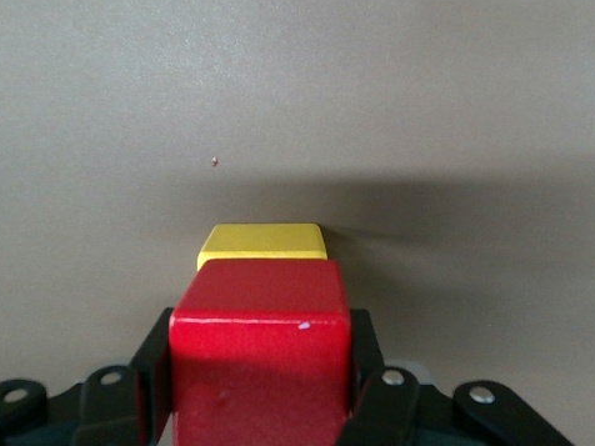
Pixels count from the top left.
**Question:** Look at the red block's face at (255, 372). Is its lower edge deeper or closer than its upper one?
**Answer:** Deeper.

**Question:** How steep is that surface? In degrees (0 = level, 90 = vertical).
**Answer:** 2 deg.

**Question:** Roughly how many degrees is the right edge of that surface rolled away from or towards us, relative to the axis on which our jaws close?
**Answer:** Towards us by 1 deg.

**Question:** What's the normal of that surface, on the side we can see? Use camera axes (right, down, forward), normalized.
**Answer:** [-0.01, 0.22, -0.98]

